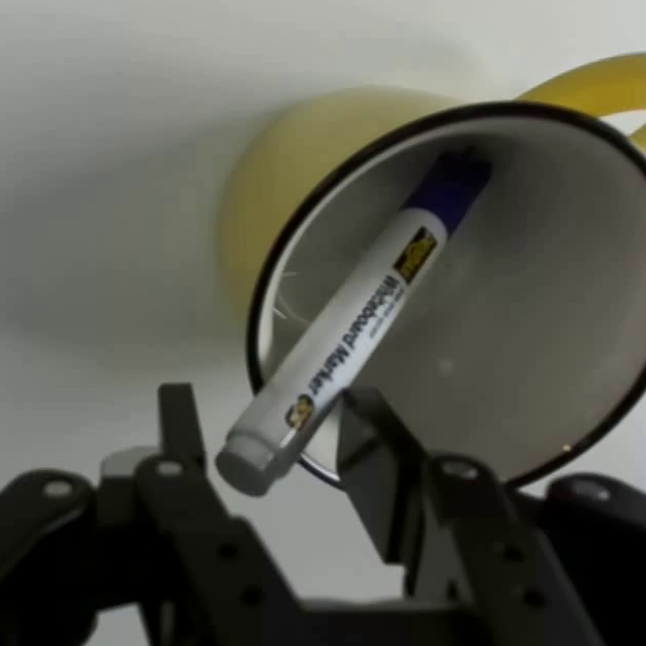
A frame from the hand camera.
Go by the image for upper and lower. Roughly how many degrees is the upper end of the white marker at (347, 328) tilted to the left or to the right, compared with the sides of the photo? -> 37 degrees to the right
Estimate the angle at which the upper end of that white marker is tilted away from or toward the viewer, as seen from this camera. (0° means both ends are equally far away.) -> 42 degrees away from the viewer
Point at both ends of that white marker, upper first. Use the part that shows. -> (477, 154) and (230, 485)
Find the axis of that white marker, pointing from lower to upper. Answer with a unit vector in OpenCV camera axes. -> (0.47, -0.63, 0.62)
